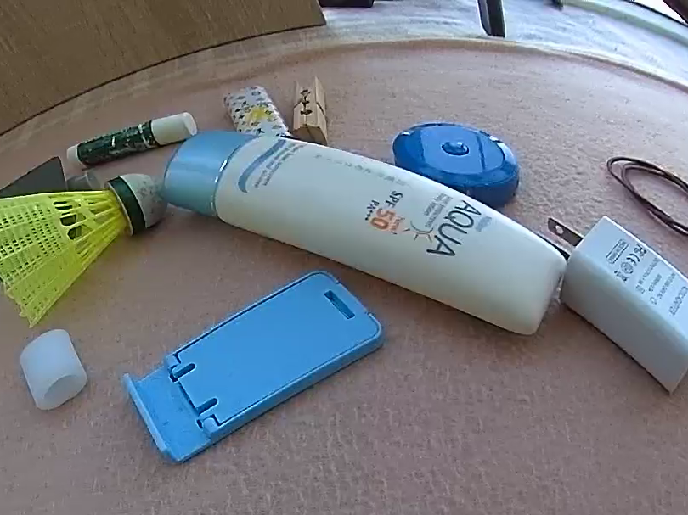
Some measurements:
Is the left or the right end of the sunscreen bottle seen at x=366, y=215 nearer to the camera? the right end
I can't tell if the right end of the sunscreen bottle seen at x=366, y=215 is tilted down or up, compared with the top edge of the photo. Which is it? down
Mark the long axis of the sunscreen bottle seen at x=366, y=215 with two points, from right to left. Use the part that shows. x=555, y=307 and x=162, y=164
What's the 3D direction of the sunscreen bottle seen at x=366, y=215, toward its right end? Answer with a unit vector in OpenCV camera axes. x=0.86, y=0.32, z=-0.40
